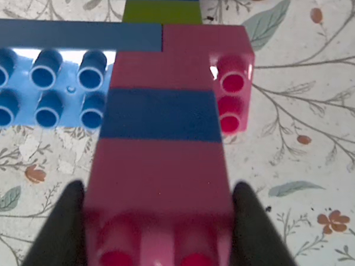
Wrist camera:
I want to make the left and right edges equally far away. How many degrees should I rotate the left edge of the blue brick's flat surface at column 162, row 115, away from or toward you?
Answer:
Turn it away from me by 4°.
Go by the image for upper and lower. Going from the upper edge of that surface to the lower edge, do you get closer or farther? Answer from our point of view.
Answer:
Closer.
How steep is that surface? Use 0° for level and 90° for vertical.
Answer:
90°.
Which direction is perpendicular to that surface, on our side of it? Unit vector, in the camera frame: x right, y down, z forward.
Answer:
x=0.06, y=-0.75, z=-0.66
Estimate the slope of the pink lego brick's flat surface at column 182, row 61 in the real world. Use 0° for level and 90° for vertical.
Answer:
90°.
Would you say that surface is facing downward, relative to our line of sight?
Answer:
No.
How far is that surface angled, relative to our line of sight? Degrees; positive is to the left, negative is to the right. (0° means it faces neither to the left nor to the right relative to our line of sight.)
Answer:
-6
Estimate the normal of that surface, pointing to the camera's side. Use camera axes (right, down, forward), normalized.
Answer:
x=0.05, y=-0.74, z=-0.67
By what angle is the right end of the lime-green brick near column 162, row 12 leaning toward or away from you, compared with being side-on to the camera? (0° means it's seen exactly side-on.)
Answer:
Toward by 2°.
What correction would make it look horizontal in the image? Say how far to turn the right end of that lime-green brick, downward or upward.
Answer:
Turn it up by 1°.
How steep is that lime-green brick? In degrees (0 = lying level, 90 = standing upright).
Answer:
2°.
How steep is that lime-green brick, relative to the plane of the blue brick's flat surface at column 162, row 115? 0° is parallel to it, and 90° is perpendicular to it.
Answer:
2°.
